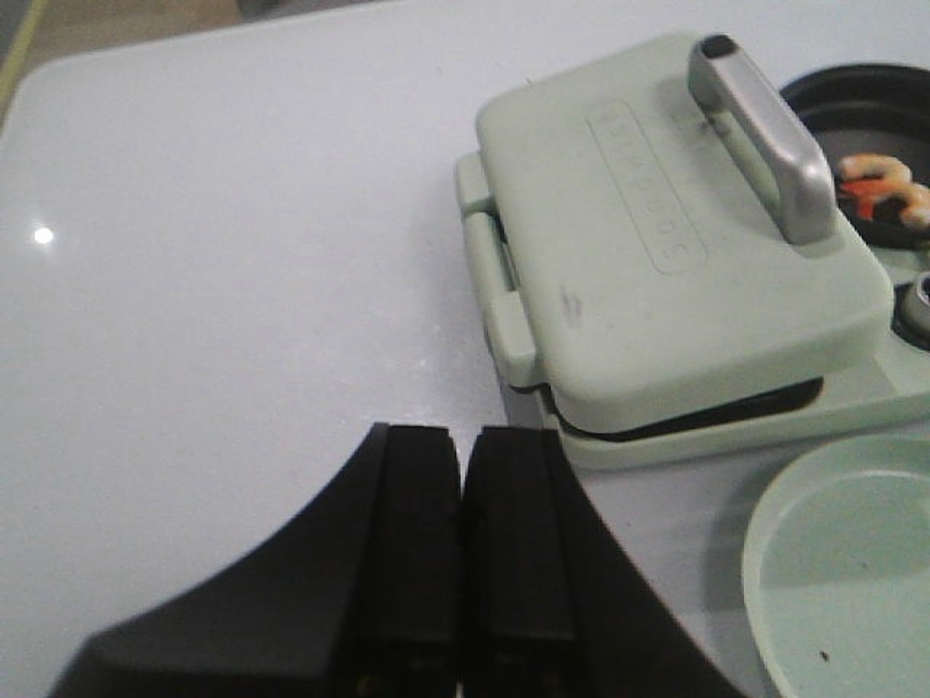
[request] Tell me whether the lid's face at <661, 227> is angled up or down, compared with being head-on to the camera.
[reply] up
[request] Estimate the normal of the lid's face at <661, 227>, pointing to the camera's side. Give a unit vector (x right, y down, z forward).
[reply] (-0.29, -0.54, -0.79)
